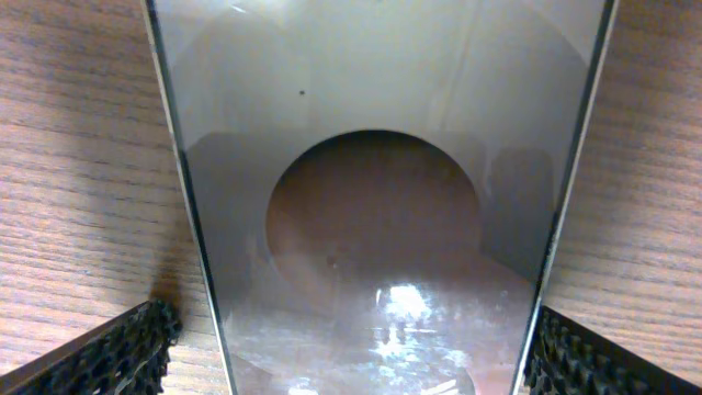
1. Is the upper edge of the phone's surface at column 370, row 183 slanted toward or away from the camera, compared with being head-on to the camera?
Toward the camera
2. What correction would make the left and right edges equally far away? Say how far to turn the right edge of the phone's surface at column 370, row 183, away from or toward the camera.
Turn it 3 deg toward the camera
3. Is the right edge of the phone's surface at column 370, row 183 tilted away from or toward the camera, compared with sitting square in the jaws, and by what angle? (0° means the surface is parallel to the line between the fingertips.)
0 deg
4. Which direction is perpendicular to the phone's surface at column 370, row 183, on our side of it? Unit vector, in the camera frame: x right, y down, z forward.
(0.00, 0.38, -0.92)
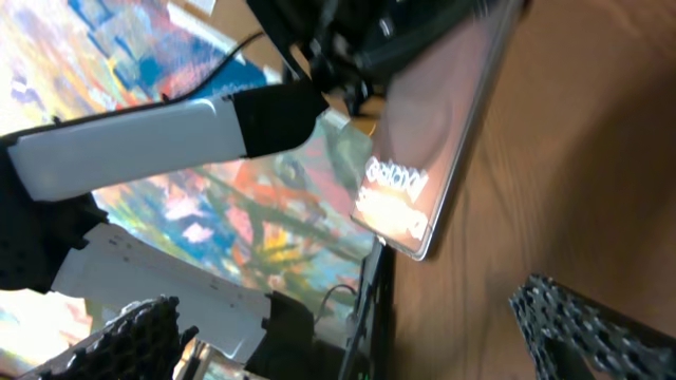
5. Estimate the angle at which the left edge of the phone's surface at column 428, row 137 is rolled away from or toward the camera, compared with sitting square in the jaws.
62 deg away from the camera
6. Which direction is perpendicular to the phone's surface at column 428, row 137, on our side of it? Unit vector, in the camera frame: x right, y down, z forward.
(-0.88, -0.21, -0.42)
